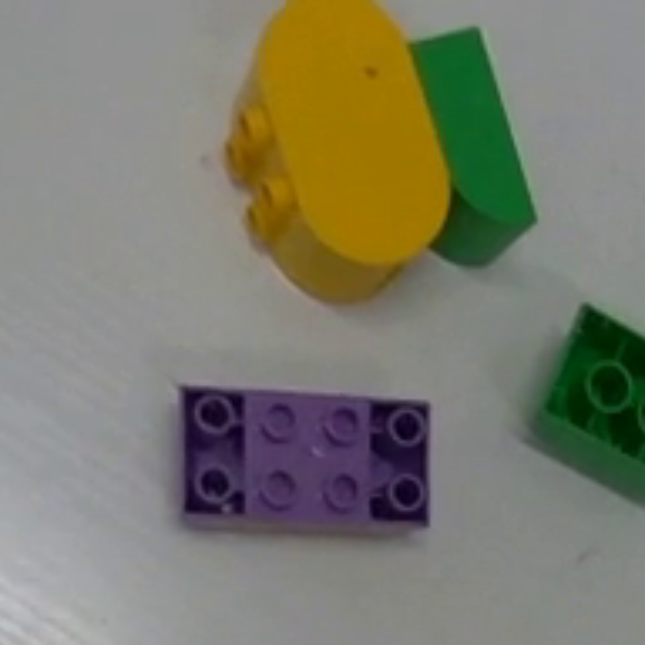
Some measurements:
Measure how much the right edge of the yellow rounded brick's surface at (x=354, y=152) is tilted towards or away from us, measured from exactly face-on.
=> Away from us by 17°
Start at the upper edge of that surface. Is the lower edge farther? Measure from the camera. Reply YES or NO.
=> NO
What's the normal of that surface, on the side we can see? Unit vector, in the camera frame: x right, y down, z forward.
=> [0.25, -0.28, -0.93]
